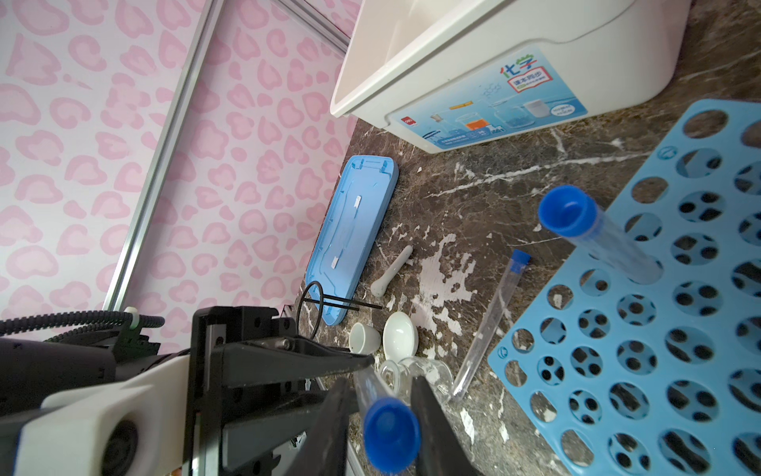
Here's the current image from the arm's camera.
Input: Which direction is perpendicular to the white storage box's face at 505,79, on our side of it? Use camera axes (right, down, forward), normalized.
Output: [-0.22, 0.97, -0.04]
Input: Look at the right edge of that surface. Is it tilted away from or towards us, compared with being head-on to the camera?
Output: towards us
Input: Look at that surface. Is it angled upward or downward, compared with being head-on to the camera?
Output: downward
